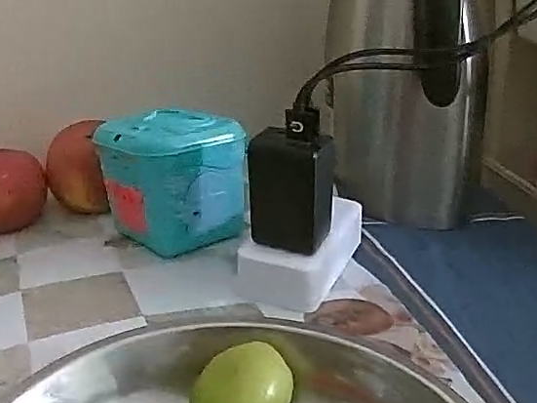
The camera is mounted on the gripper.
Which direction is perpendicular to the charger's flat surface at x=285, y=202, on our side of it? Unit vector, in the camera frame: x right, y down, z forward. (-0.31, 0.39, -0.87)
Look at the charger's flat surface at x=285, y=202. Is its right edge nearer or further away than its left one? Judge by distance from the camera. Nearer.
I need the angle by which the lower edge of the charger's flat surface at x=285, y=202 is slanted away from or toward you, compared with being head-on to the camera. Away from me by 24°.
